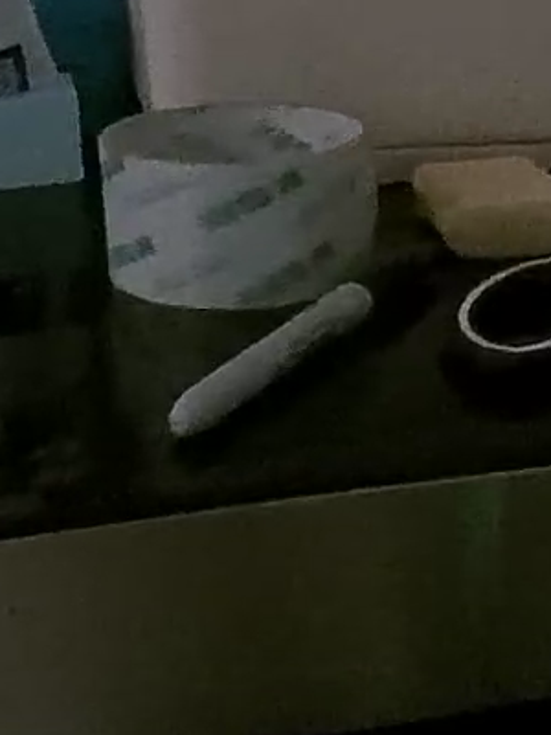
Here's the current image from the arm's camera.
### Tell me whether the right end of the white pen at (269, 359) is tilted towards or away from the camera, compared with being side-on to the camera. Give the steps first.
Ends: right (370, 290); left (169, 430)
Axis, left to right (right, down, forward): [0.57, -0.41, 0.72]
Result: Away

